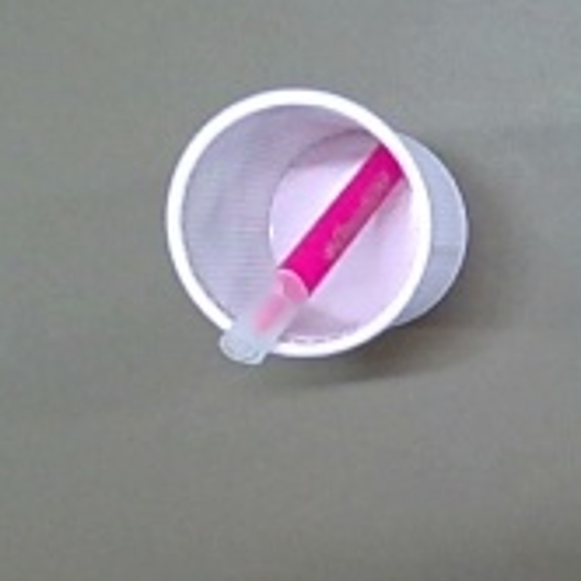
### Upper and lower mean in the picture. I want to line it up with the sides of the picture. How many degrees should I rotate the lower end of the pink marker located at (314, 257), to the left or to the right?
Turn it right by 38°

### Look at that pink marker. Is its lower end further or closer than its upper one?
Closer

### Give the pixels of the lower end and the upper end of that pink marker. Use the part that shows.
(235, 359) and (392, 155)

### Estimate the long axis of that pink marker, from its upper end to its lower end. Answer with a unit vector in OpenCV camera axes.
x=-0.49, y=0.66, z=-0.57

